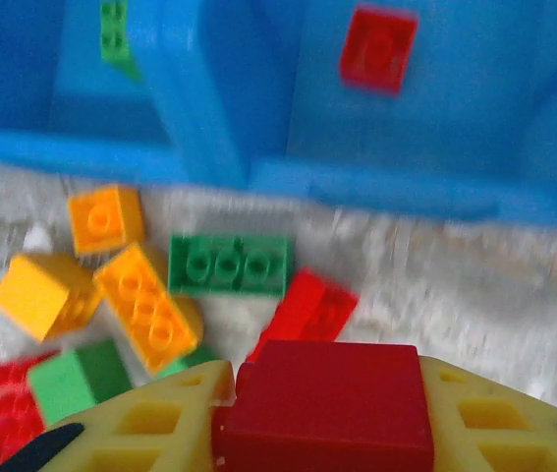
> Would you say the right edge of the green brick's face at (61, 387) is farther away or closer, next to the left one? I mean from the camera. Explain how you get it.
Normal (right, down, forward): (-0.24, -0.03, -0.97)
Result: Closer
